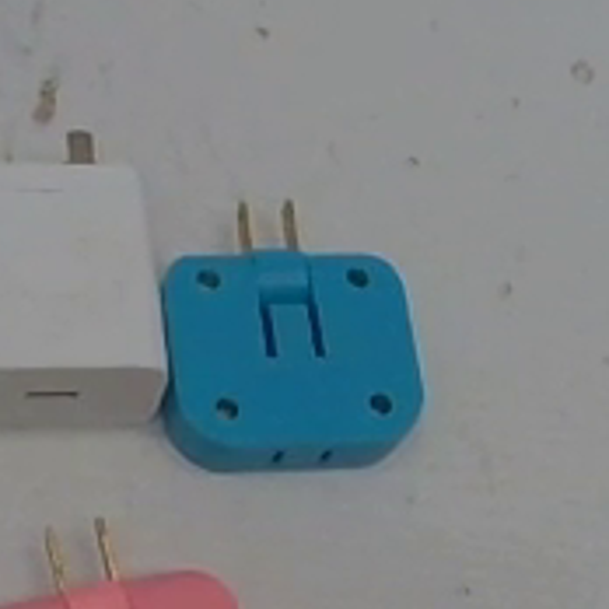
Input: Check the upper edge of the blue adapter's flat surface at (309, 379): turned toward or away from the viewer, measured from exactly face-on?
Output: Away.
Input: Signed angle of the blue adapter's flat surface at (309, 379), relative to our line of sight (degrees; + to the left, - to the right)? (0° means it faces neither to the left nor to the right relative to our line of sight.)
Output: -18
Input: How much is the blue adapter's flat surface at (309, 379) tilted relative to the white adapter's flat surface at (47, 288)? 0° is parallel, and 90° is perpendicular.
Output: 0 degrees.
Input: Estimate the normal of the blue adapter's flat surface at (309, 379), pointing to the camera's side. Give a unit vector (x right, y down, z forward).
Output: (0.27, -0.51, -0.82)
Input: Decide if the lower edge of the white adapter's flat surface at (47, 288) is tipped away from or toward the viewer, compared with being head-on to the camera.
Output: Toward.
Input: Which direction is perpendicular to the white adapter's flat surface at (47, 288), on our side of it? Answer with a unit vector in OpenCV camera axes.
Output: (0.28, -0.51, -0.82)
